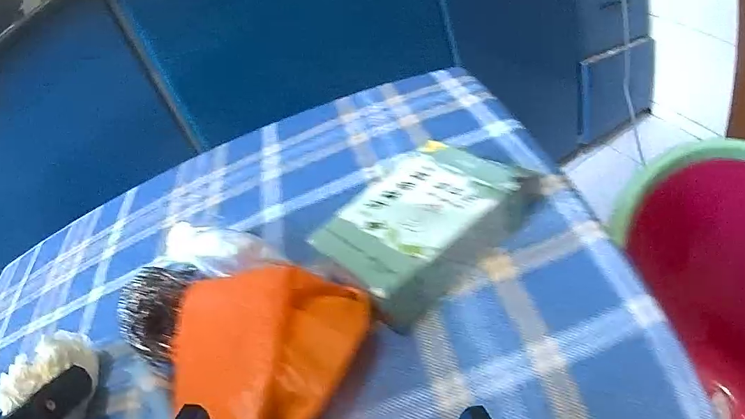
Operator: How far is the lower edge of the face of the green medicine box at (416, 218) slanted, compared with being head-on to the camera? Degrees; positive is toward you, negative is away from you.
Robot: 49
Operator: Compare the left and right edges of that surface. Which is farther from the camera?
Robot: The left edge.
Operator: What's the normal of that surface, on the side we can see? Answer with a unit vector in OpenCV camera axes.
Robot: (-0.24, -0.76, -0.61)
